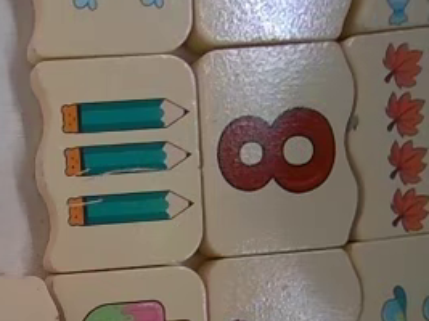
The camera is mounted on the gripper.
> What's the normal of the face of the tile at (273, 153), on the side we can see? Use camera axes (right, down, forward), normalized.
[0.46, -0.12, -0.88]
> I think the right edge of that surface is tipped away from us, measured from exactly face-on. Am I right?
yes
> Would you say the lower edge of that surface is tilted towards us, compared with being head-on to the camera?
yes
